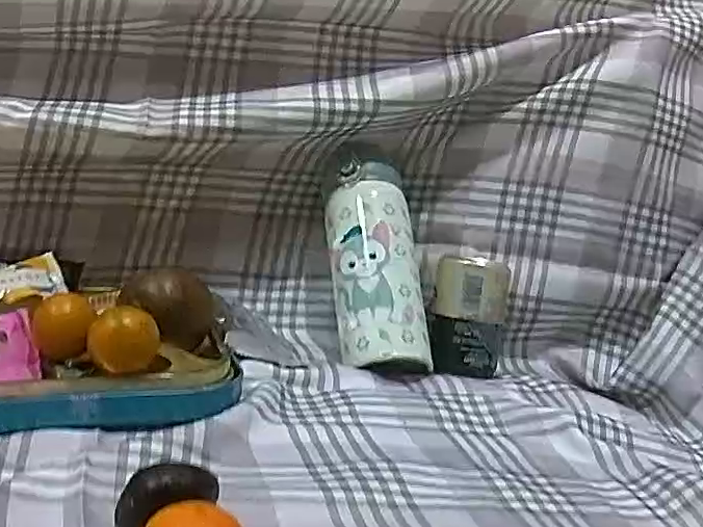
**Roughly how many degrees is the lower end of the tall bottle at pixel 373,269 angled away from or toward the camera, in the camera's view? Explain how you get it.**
Ends: lower 384,377; upper 360,163
Axis, upper to lower (right, down, forward): (0.09, 0.88, -0.46)
Result: toward the camera by 27°

